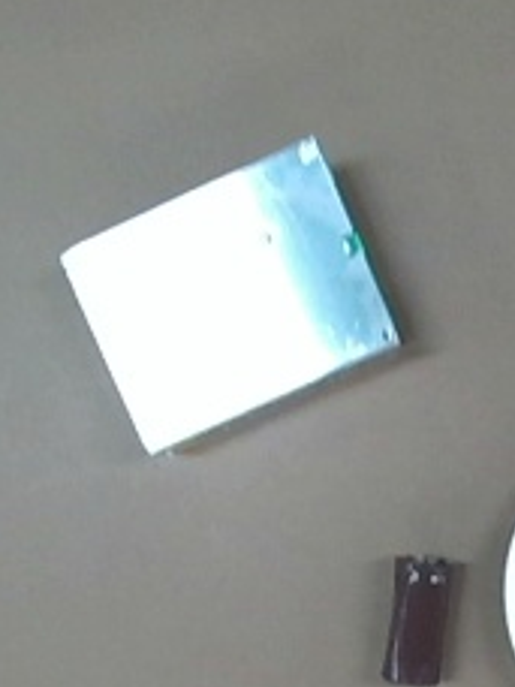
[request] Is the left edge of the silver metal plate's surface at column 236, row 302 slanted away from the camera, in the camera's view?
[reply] Yes
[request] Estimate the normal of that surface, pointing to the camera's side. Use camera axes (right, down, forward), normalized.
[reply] (-0.19, -0.08, -0.98)
